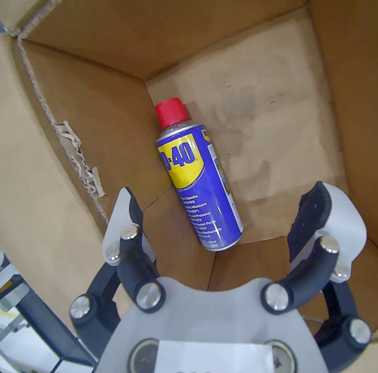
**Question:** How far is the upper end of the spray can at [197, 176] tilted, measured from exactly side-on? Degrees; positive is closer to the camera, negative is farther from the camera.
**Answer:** 8

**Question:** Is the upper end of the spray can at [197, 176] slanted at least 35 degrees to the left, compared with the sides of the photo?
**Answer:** No.

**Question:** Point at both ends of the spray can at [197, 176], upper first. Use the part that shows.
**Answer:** [165, 100] and [227, 248]

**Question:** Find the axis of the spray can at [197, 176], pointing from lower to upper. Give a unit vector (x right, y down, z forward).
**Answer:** (-0.39, -0.91, -0.14)

